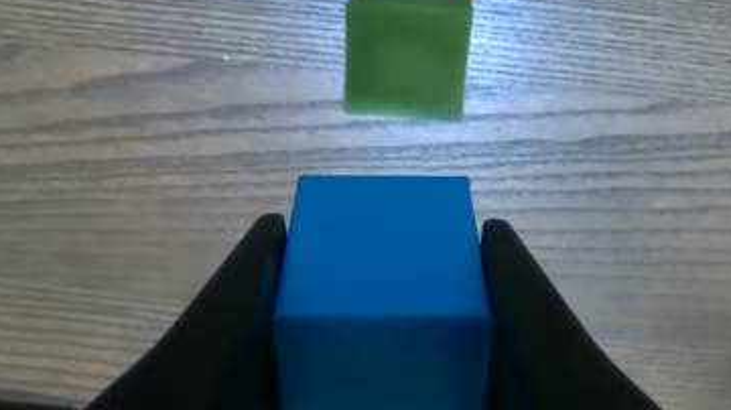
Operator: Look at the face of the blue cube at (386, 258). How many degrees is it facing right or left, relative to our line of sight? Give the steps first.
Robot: Normal (right, down, forward): (0.02, -0.73, -0.68)
Result: 3° right
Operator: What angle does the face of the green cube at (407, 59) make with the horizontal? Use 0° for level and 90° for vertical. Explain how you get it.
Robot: Normal (right, down, forward): (-0.09, 0.56, -0.83)
Up: (-0.09, 0.57, -0.82)
Result: 1°
